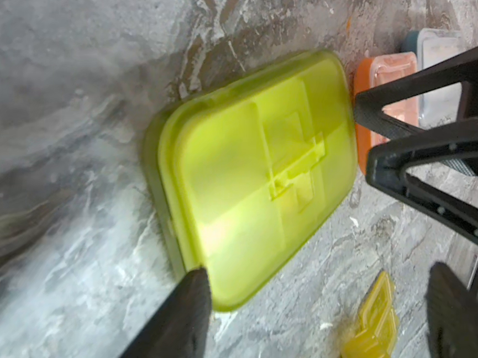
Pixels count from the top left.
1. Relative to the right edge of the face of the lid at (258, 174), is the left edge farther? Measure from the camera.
no
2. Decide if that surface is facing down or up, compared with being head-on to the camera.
down
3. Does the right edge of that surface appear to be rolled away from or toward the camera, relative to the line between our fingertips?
away from the camera
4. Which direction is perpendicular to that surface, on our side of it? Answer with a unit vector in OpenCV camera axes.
(0.64, 0.16, -0.75)
